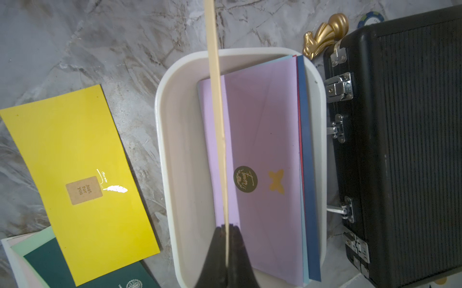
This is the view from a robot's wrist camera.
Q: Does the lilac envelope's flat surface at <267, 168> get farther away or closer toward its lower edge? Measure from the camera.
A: farther away
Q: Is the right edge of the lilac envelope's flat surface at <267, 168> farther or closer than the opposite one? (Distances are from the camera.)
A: closer
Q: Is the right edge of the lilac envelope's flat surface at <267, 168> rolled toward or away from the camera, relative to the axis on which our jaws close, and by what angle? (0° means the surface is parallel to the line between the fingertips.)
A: toward the camera by 26 deg
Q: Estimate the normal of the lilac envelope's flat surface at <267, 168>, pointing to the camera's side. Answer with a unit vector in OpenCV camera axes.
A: x=-0.43, y=0.18, z=-0.88
